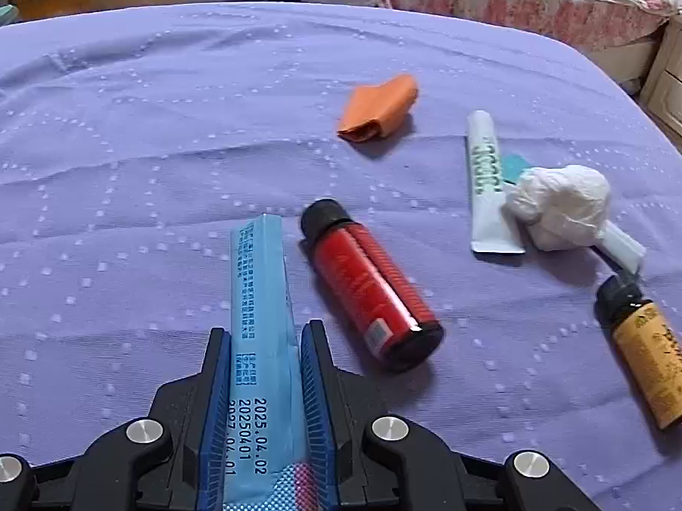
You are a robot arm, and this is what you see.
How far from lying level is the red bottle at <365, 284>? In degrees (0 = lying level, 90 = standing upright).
6°.

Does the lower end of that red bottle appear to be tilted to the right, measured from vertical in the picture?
Yes.

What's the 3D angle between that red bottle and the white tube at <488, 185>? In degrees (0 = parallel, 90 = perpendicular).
35°.

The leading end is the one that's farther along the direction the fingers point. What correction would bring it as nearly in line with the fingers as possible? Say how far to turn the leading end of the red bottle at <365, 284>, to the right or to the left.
Turn it right by 21°.

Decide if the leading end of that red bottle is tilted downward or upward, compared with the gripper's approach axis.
Up.

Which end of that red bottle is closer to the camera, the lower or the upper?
Lower.

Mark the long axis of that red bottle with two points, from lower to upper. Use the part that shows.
<418, 364> and <309, 204>

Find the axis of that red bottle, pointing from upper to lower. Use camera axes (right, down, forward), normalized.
x=0.45, y=0.66, z=-0.61

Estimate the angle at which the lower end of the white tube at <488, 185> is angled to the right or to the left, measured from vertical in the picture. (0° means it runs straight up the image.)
Right by 7°.

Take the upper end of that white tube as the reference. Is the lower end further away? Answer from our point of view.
No.

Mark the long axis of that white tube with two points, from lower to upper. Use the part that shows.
<495, 259> and <477, 111>

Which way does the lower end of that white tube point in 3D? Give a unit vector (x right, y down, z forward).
x=-0.11, y=0.84, z=-0.52

